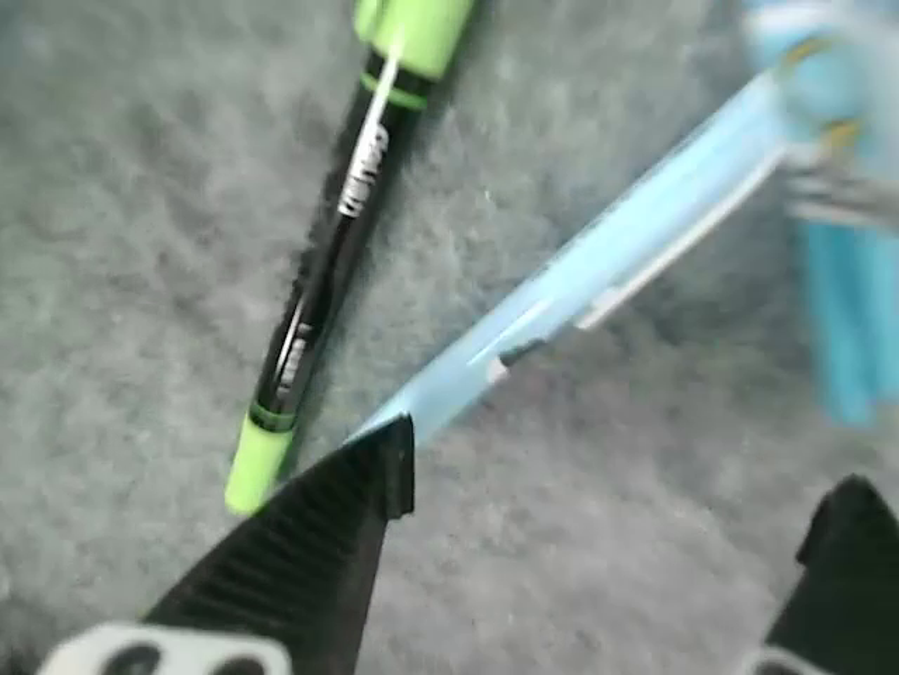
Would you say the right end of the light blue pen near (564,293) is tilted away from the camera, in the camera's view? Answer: no
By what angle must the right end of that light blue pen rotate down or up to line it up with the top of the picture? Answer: turn it 38° down
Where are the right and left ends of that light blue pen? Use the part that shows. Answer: (796,110) and (364,450)
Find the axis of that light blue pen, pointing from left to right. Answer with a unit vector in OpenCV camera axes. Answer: x=0.72, y=-0.59, z=-0.35
